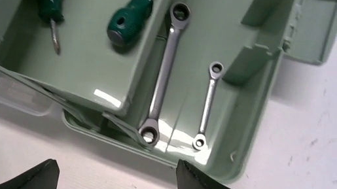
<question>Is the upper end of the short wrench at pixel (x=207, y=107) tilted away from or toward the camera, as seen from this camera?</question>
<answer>Away</answer>
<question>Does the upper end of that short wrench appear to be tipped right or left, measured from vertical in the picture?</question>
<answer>Right</answer>
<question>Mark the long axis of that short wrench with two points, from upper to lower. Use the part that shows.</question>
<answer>(x=217, y=62) and (x=197, y=150)</answer>
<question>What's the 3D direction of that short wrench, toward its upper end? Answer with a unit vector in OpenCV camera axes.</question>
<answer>[0.22, -0.92, 0.31]</answer>
